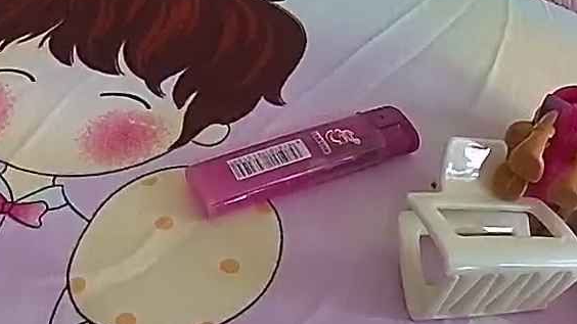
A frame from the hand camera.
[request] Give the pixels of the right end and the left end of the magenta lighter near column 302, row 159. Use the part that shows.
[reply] column 414, row 123 and column 190, row 198
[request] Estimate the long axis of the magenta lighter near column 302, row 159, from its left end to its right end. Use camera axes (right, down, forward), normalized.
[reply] x=0.86, y=-0.30, z=0.41
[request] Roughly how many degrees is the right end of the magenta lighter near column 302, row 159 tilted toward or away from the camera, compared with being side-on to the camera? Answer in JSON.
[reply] {"direction": "away", "degrees": 26}
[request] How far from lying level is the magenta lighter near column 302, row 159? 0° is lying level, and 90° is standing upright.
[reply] 4 degrees.
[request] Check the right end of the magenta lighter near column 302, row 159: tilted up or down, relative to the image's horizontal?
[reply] Up.
